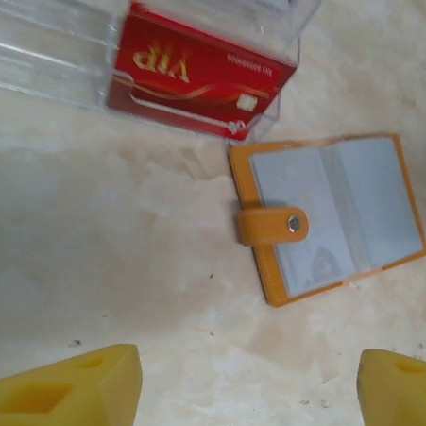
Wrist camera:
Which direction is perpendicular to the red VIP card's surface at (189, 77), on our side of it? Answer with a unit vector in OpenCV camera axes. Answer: [0.13, 0.77, -0.62]
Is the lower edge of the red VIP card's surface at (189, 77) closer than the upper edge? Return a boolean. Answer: false
